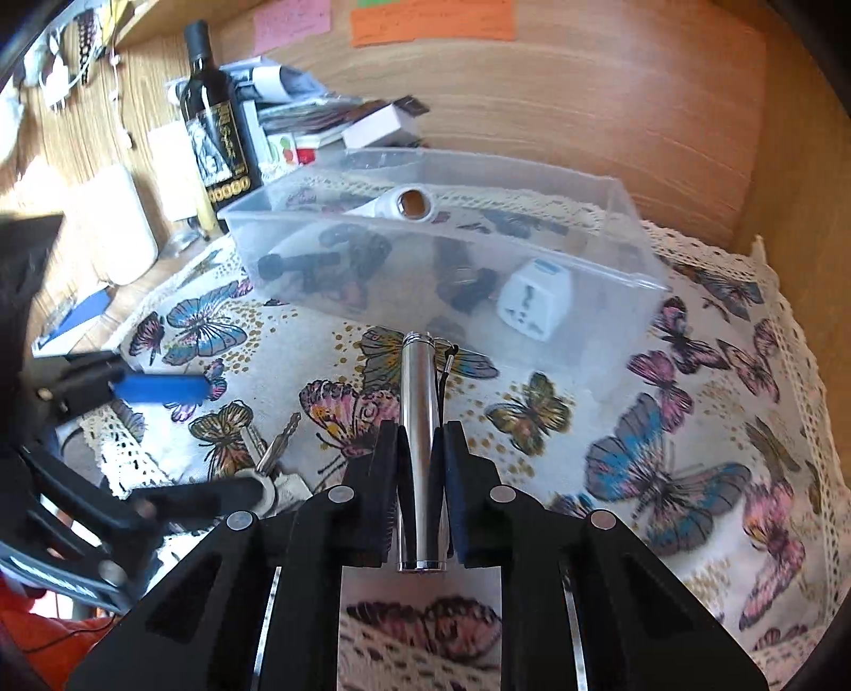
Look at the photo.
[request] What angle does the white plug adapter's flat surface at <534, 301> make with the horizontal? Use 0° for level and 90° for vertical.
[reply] 86°
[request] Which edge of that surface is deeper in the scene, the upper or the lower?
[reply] lower
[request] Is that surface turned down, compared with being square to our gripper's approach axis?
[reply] yes
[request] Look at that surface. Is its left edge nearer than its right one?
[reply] no
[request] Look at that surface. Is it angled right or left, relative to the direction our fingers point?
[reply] left
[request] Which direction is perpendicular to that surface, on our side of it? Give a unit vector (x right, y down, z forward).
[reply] [-0.39, 0.73, -0.56]
